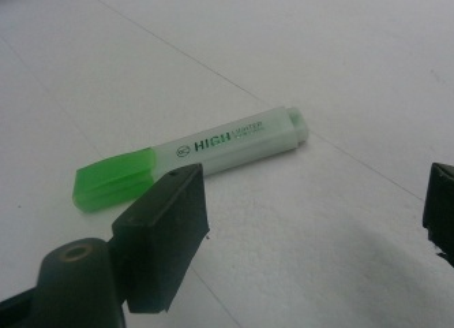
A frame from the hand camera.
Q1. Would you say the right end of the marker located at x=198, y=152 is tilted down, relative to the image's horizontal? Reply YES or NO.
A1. NO

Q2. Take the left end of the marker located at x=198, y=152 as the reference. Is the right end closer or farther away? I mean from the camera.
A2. closer

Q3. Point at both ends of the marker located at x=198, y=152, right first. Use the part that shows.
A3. x=305, y=120 and x=69, y=191

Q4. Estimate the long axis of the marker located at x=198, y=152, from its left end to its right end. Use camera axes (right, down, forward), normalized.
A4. x=0.95, y=-0.30, z=-0.08

